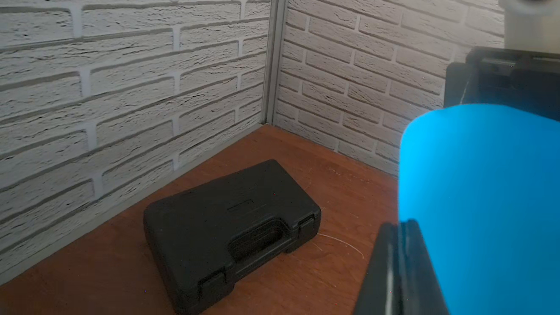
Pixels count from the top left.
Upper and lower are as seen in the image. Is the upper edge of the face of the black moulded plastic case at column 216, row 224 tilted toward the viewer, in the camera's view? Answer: nope
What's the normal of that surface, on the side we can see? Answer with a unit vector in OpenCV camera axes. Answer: (0.05, -0.79, -0.61)
